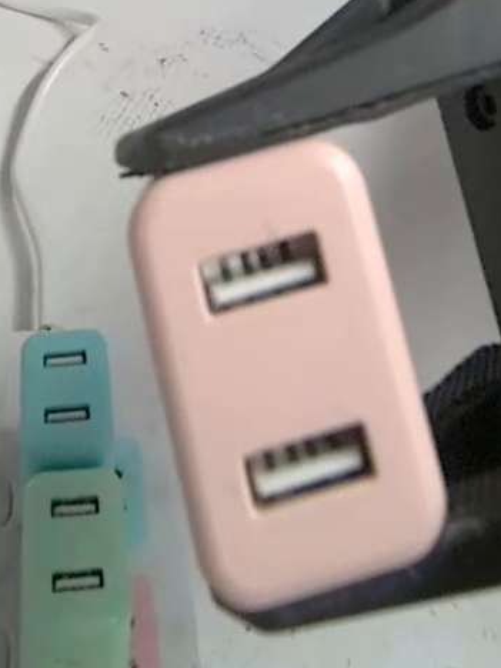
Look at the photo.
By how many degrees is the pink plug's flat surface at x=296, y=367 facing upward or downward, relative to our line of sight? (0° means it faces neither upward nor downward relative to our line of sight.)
Down by 11°
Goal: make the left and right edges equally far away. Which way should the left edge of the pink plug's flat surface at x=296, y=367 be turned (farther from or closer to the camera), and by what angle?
Turn it farther from the camera by 7°
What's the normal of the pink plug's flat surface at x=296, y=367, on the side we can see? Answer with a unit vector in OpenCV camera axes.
x=0.07, y=0.17, z=-0.98
